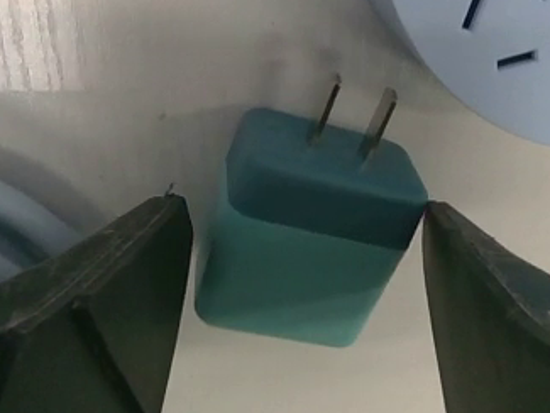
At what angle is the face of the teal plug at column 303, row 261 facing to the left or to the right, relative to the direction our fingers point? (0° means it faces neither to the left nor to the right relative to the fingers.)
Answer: to the right by 9 deg
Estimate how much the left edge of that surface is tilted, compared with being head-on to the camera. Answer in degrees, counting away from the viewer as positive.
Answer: -8
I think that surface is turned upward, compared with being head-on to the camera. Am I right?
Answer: no
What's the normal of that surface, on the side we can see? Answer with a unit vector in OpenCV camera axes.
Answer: (0.07, 0.56, -0.83)
